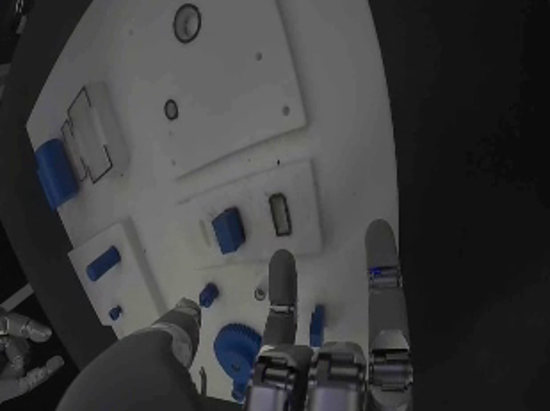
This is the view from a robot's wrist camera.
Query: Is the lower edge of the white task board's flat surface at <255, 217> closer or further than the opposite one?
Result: further
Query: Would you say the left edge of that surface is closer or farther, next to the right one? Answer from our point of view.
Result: farther
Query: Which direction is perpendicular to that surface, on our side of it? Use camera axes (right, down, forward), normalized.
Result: (-0.29, 0.32, -0.90)
